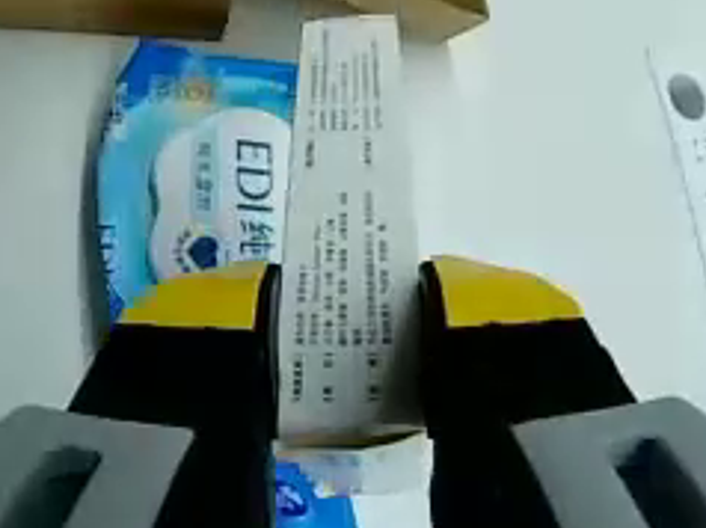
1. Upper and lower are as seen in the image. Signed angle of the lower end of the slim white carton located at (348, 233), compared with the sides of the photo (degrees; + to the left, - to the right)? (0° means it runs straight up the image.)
-1
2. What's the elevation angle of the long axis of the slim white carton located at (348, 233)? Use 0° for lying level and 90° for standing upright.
21 deg.
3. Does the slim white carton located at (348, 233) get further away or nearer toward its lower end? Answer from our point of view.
Nearer.
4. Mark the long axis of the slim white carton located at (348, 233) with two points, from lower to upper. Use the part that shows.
(352, 447) and (345, 16)
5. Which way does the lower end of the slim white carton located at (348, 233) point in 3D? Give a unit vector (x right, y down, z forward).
[0.02, 0.85, -0.52]
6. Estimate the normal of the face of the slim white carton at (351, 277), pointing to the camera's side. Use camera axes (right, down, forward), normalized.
[0.00, -0.52, -0.85]
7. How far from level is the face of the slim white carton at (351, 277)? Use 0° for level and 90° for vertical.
26 deg.
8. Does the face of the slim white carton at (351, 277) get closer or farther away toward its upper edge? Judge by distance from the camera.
Farther away.
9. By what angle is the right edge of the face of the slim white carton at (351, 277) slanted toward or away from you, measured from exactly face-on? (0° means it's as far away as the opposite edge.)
0 deg.
